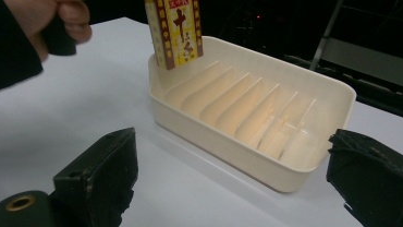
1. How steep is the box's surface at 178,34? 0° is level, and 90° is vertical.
82 deg
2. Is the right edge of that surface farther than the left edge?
Yes
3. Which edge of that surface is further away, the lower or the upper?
Lower
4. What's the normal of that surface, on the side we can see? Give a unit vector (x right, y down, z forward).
(0.68, 0.38, -0.63)
